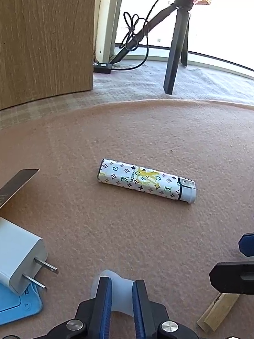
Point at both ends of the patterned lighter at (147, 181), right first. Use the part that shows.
(196, 194) and (98, 169)

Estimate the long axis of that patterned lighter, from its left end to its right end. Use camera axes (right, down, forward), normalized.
[0.97, 0.23, -0.02]

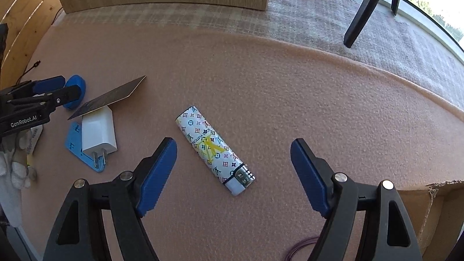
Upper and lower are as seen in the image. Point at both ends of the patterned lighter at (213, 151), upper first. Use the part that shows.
(183, 111) and (245, 188)

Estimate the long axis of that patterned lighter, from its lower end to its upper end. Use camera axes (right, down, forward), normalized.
[-0.63, -0.75, 0.21]

